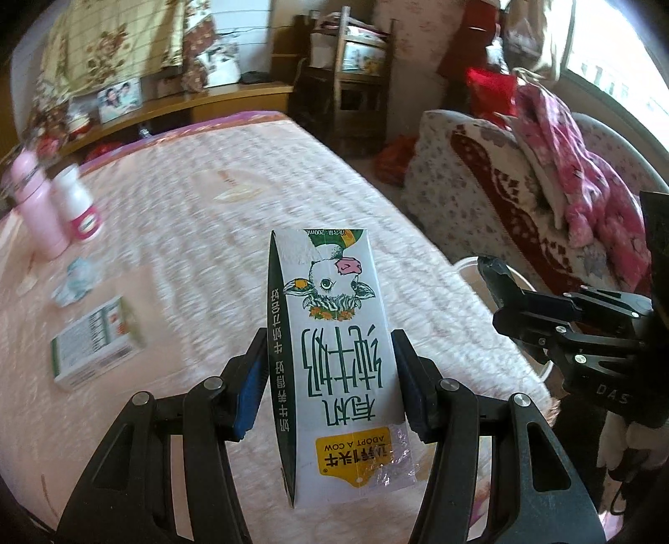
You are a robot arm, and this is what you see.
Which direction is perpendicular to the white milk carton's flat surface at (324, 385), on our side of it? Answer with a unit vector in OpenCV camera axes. (0.17, -0.47, -0.86)
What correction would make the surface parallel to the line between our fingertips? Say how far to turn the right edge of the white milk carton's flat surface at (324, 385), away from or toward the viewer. turn it 9° toward the viewer
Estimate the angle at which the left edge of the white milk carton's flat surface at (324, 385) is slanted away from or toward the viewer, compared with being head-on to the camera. 8° toward the viewer
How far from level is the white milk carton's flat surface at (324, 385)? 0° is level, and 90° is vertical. 12°
